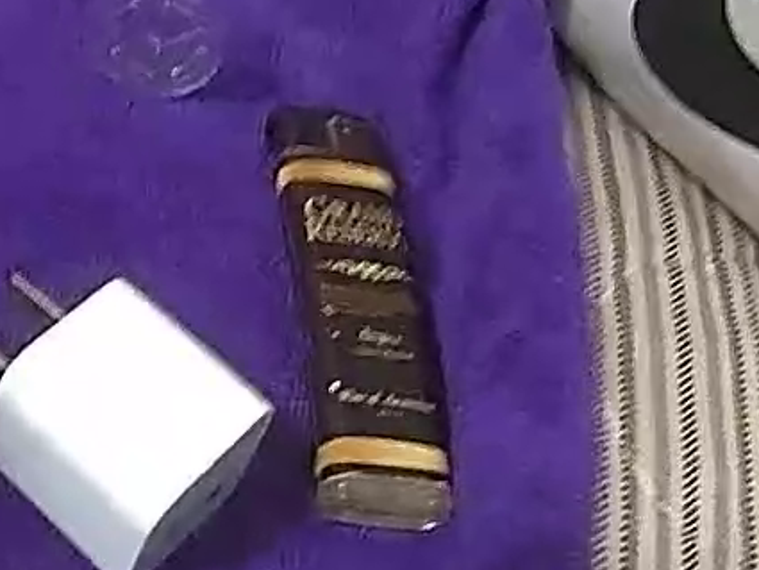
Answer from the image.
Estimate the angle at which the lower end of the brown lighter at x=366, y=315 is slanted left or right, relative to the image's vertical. 9 degrees right
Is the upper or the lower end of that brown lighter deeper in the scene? Upper
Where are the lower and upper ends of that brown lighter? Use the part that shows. x=390, y=533 and x=321, y=101
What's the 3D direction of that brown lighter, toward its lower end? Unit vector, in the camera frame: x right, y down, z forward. (0.13, 0.77, -0.62)
